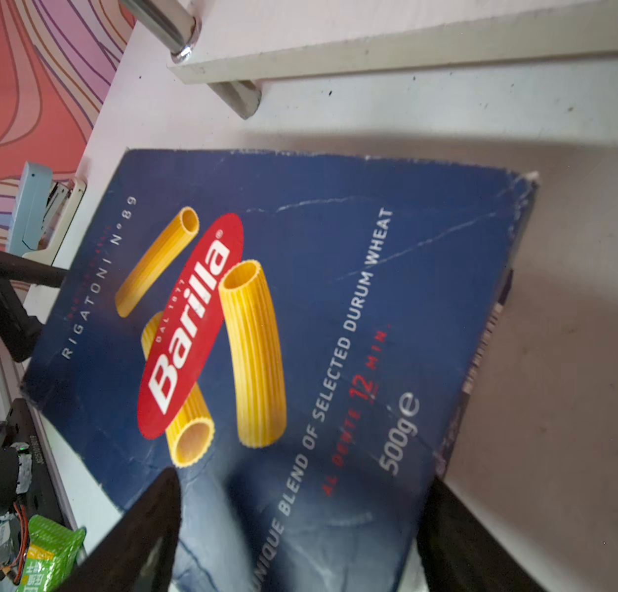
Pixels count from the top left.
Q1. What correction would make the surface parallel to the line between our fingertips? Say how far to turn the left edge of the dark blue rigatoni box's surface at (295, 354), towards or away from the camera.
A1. turn it towards the camera by 30 degrees

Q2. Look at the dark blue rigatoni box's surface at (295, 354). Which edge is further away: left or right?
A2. left

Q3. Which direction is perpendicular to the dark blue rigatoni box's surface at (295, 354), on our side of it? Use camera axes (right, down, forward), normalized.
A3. x=-0.45, y=-0.29, z=-0.85

